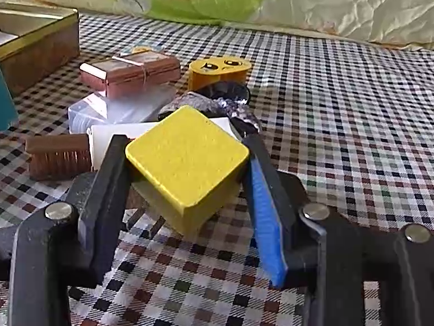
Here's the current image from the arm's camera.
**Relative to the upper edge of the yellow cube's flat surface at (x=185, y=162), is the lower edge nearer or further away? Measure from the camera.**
nearer

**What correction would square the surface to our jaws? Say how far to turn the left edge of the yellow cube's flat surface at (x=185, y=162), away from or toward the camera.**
turn it away from the camera by 1°

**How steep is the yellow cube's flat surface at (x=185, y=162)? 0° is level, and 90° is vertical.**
24°

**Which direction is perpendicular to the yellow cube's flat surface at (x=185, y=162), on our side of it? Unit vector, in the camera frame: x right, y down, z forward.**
x=0.09, y=-0.49, z=-0.87

